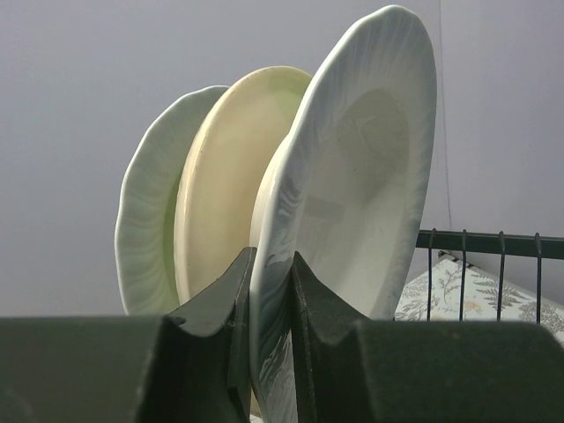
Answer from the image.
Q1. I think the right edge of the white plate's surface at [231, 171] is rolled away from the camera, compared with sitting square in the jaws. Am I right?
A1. Yes

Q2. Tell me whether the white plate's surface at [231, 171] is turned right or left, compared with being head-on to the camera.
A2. Right

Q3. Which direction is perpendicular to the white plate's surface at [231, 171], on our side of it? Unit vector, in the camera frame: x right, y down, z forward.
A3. (0.85, -0.07, -0.53)

